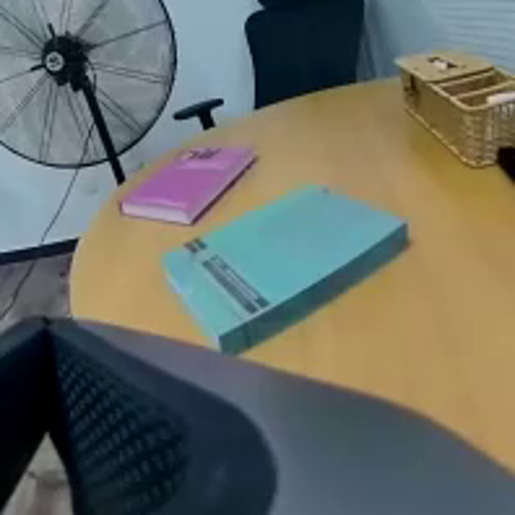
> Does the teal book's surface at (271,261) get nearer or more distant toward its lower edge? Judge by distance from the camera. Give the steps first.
Normal (right, down, forward): (-0.17, -0.77, -0.62)
Result: nearer
